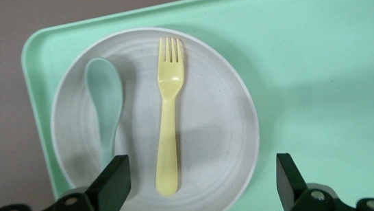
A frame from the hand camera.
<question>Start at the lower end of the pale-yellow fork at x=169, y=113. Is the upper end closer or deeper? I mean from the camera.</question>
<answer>closer</answer>
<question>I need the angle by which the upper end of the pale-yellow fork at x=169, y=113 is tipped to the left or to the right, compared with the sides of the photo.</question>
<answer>3 deg right</answer>
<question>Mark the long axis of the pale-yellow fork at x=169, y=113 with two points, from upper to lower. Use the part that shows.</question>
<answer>x=173, y=37 and x=164, y=196</answer>
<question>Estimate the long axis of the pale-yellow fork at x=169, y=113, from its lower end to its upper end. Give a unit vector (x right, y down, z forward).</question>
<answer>[0.05, -0.96, -0.28]</answer>
